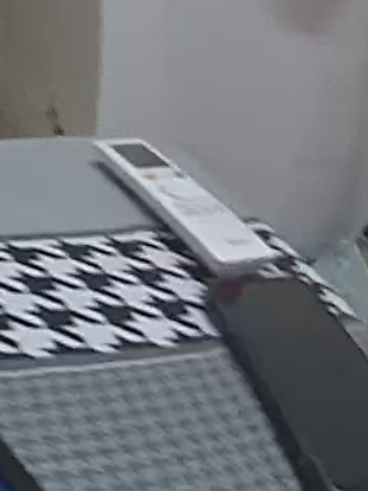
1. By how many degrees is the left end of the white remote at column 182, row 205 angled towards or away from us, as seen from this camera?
47 degrees away
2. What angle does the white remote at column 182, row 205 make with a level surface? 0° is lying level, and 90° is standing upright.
0 degrees
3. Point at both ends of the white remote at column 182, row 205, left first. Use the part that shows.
column 98, row 135 and column 262, row 279
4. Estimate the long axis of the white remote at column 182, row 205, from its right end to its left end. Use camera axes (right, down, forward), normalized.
(-0.54, -0.47, 0.70)
